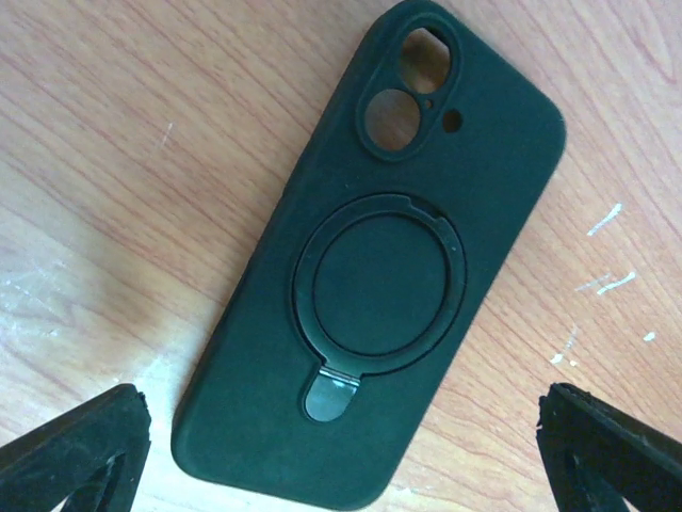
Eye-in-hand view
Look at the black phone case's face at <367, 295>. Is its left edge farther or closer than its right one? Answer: closer
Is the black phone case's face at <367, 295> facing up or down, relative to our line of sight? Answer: down
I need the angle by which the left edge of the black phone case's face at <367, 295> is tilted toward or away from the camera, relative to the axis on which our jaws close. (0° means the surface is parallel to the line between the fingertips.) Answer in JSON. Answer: {"direction": "toward", "degrees": 18}
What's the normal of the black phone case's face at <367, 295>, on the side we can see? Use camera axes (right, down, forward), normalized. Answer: x=0.31, y=0.21, z=-0.93
